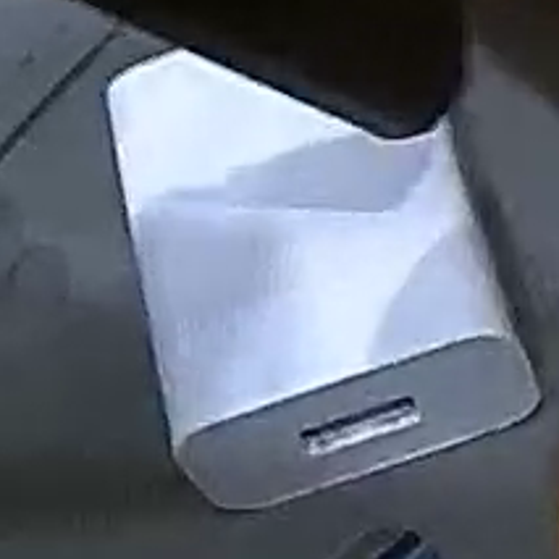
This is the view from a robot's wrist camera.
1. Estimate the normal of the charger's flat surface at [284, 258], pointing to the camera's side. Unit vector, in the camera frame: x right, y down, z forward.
x=-0.31, y=-0.37, z=-0.88
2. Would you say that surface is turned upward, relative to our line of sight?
yes
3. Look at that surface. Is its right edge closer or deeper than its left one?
closer
